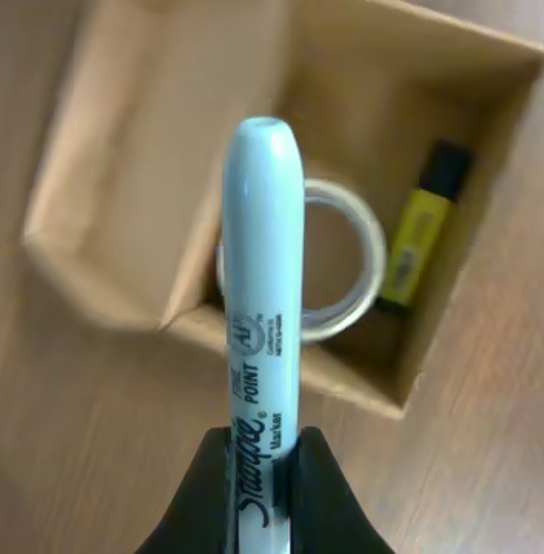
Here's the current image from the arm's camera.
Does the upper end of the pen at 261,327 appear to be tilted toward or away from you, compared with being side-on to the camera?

Toward.

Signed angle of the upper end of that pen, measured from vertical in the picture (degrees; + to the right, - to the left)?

0

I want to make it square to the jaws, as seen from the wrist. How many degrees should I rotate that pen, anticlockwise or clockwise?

0°.

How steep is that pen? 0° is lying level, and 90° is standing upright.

10°.

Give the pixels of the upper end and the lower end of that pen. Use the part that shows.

261,117 and 262,553

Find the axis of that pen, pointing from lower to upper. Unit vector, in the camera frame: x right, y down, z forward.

(0.00, -0.96, -0.27)

